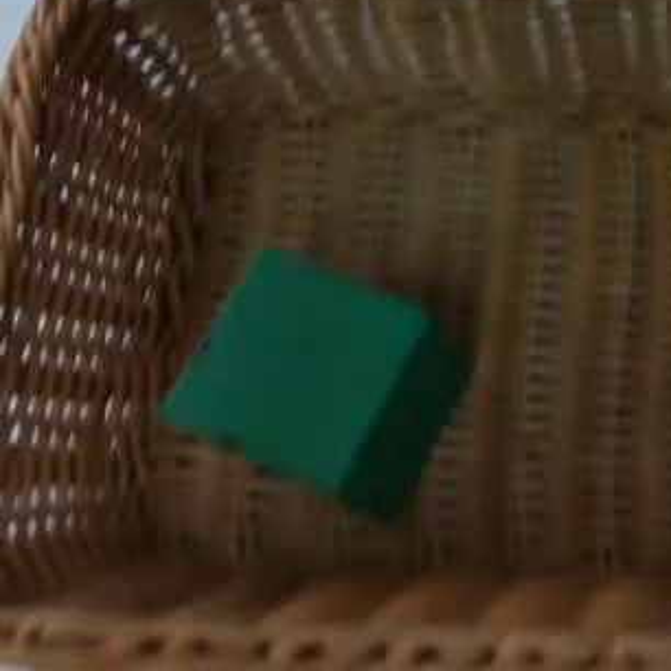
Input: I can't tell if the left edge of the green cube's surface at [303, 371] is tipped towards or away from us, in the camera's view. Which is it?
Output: Away
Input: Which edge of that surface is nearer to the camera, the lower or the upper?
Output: Lower
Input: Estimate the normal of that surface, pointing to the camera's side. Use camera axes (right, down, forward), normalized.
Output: [-0.31, -0.29, -0.90]
